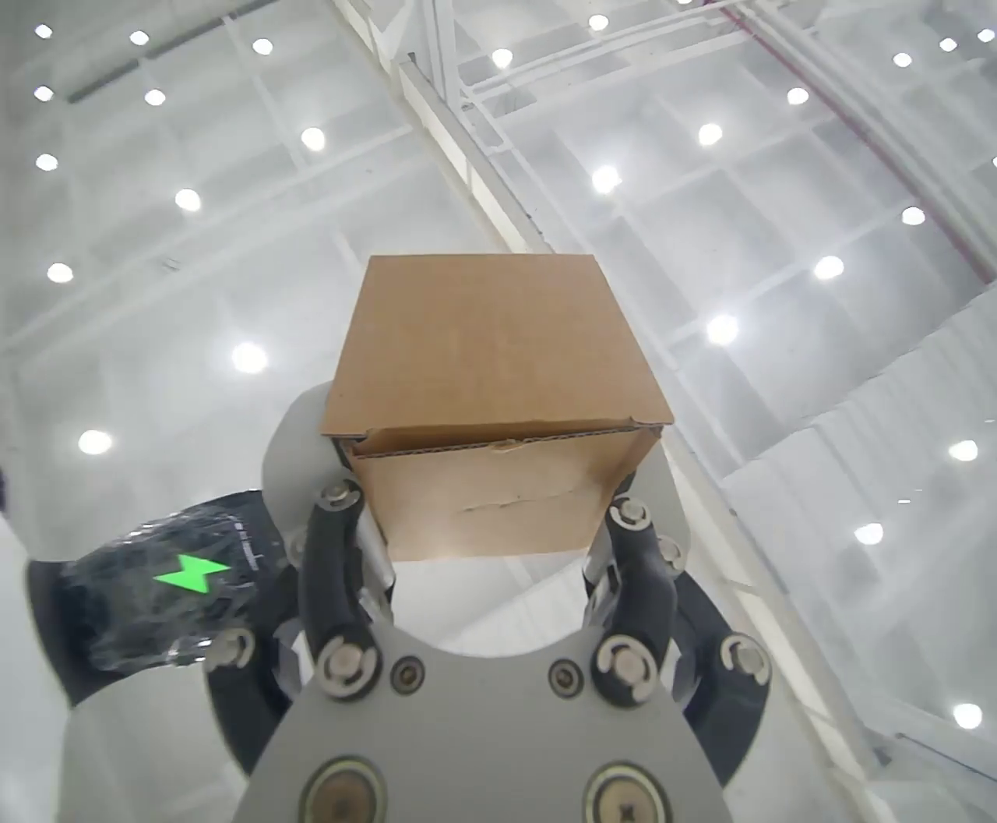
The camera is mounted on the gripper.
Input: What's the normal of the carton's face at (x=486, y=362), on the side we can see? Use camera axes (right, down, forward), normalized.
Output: [0.01, -0.66, -0.75]
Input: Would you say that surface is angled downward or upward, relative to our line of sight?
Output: upward
